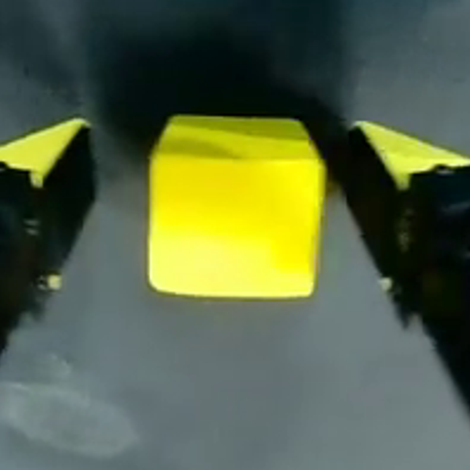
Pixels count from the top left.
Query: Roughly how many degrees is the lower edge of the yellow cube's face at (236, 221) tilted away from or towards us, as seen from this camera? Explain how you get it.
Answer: Normal (right, down, forward): [-0.01, 0.47, -0.88]
Result: away from us by 26°
